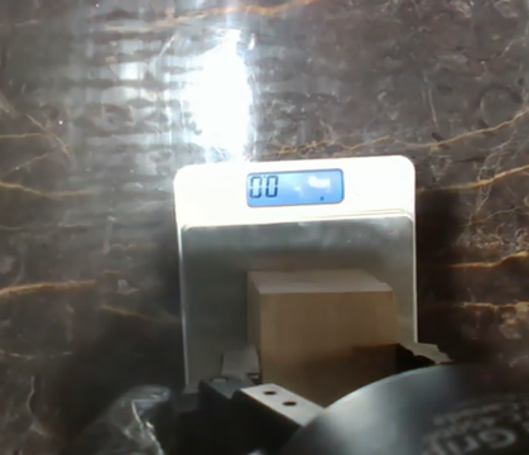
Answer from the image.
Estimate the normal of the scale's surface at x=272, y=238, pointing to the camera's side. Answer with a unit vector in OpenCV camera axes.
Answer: [0.14, 0.04, -0.99]
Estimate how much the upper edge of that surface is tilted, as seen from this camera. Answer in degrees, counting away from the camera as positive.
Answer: -4
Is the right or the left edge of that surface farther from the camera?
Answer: the right edge
